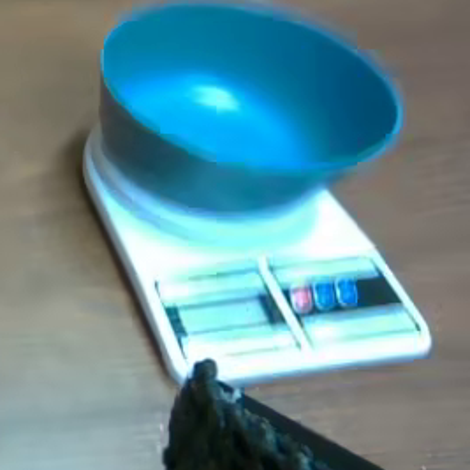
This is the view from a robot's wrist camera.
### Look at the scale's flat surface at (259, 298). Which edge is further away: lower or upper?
upper

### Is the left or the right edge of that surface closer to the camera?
left

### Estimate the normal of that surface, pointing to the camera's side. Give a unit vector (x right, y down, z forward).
(0.41, -0.54, -0.74)

